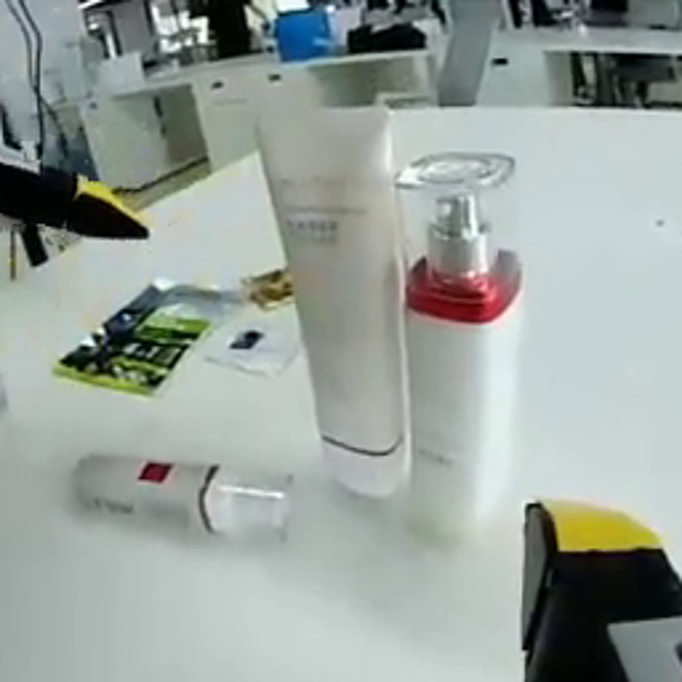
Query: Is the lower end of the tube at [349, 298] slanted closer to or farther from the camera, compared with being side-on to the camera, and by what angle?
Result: 29° farther from the camera.
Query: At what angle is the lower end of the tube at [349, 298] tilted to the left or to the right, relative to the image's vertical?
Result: 7° to the right.
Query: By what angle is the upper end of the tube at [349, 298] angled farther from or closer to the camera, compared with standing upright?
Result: 4° farther from the camera.
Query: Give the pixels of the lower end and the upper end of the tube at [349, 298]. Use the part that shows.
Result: [367, 498] and [319, 99]
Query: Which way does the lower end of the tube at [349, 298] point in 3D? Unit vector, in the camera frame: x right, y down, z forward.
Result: x=0.11, y=0.87, z=0.49
